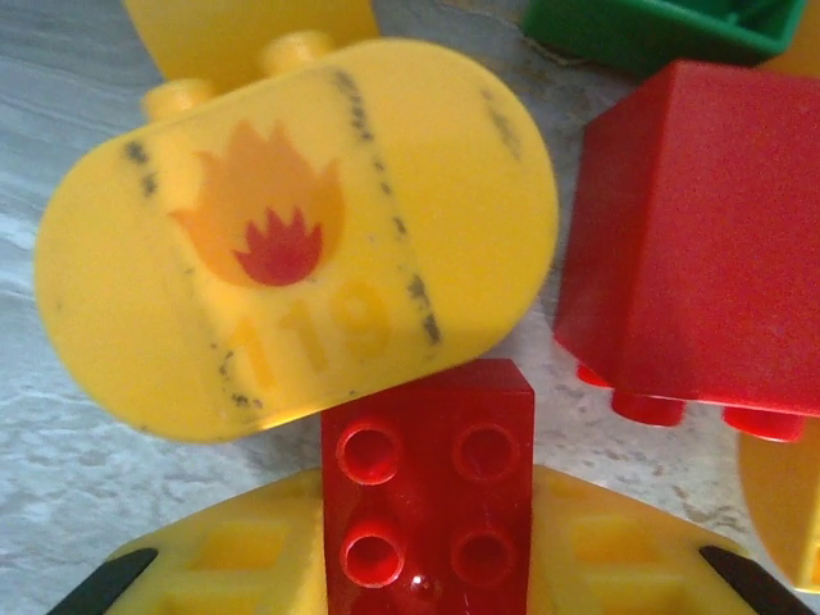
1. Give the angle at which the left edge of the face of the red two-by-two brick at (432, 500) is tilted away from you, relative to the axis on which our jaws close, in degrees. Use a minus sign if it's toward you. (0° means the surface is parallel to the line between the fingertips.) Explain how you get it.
Normal (right, down, forward): x=-0.02, y=0.10, z=-0.99
Line between the fingertips: x=1.00, y=0.00, z=-0.03
Result: 0
